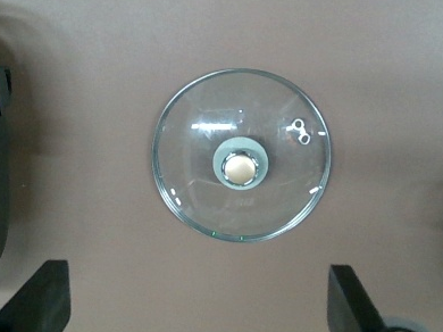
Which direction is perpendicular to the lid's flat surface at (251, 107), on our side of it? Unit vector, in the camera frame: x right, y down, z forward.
(-0.06, 0.27, -0.96)
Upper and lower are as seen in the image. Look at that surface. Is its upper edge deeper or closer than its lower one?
closer
